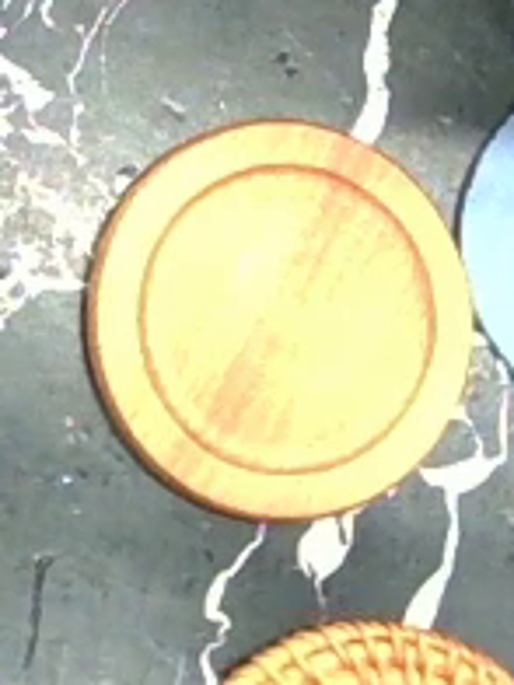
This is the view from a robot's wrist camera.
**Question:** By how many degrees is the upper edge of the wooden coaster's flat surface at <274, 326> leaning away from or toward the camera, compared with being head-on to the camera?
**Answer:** 1 degree away from the camera

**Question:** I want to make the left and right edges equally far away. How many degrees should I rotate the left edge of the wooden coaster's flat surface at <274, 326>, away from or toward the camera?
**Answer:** Turn it 16 degrees away from the camera

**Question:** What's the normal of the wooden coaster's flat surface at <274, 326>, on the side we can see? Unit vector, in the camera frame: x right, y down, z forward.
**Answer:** x=0.27, y=-0.01, z=-0.96

